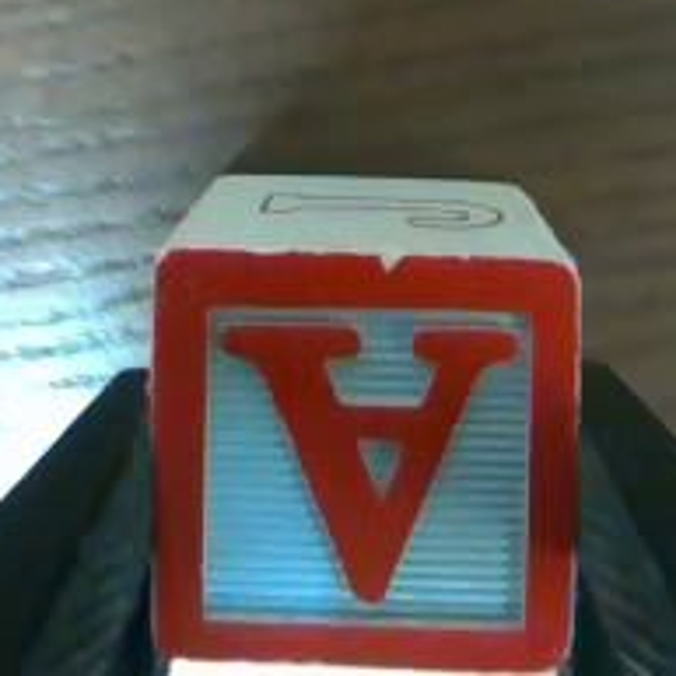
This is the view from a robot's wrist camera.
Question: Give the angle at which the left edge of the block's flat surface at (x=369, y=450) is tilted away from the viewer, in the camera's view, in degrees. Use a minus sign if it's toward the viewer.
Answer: 1

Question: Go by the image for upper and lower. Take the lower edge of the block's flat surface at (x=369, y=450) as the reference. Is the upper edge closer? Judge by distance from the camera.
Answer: Yes.

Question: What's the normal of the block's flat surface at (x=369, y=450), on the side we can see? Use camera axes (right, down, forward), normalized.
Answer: x=-0.05, y=0.25, z=-0.97

